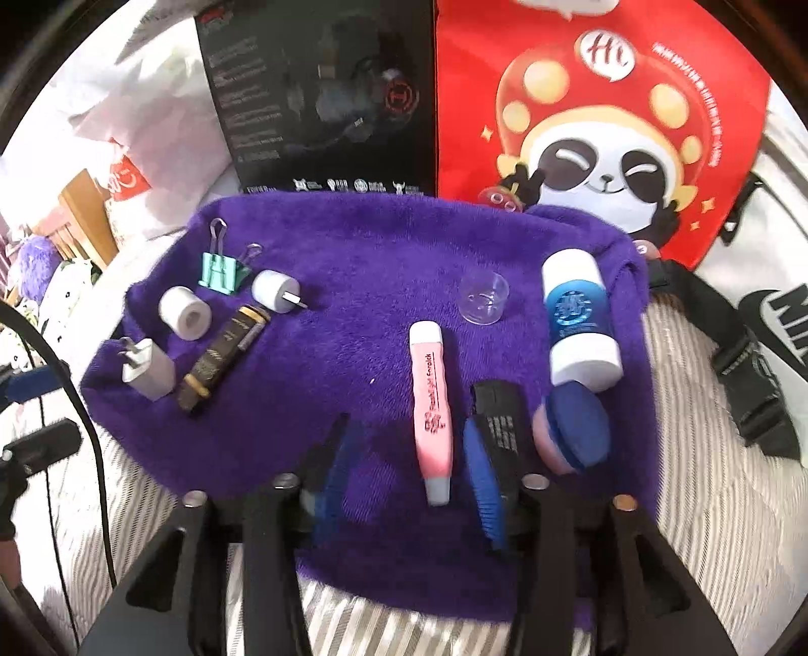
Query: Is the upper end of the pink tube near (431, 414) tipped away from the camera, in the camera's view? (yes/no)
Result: Yes
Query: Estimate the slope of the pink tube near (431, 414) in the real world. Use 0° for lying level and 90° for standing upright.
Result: 1°
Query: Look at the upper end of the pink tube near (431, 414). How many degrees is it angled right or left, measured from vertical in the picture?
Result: 5° left
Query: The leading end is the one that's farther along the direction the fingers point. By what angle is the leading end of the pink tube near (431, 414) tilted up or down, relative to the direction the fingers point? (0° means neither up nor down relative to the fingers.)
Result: 43° up
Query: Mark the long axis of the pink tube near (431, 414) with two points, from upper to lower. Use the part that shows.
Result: (422, 321) and (439, 506)
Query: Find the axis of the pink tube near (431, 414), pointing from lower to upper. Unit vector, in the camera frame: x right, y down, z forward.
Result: [-0.05, -0.82, 0.56]
